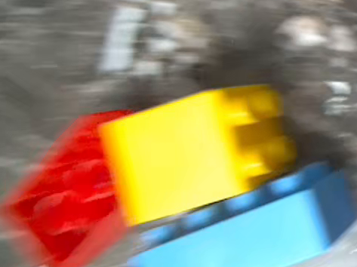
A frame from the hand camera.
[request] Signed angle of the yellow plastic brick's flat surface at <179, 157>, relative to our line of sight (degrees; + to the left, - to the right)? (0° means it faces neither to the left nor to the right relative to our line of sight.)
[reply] 36
